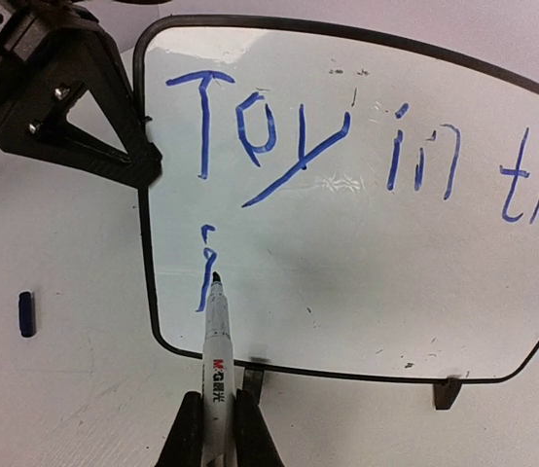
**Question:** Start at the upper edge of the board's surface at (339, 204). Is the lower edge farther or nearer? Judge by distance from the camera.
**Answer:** farther

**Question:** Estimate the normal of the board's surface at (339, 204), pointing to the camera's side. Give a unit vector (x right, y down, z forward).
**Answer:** (-0.06, 0.48, -0.87)

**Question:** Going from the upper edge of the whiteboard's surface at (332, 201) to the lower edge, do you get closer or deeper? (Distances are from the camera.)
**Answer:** deeper

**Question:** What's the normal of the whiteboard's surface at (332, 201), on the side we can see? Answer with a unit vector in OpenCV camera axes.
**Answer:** (-0.06, 0.48, -0.87)

